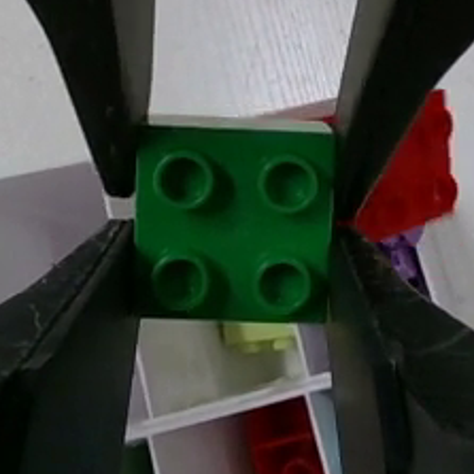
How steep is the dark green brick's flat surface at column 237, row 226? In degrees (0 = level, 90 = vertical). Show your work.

Normal (right, down, forward): [-0.01, 0.16, -0.99]
Up: [-0.32, -0.08, -0.94]
Result: 23°

